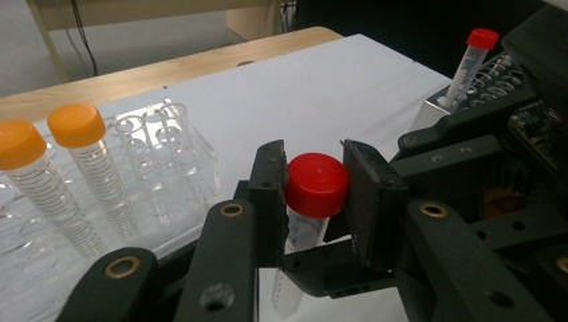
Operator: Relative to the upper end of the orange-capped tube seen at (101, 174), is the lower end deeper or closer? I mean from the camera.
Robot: deeper
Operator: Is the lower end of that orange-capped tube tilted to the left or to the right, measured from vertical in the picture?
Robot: to the right
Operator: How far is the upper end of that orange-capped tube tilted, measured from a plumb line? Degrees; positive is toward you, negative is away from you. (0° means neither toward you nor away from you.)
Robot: 1
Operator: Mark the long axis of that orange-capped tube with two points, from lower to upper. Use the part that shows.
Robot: (132, 238) and (67, 105)
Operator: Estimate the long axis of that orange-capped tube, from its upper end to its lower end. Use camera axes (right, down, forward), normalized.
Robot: (-0.13, 0.69, 0.71)
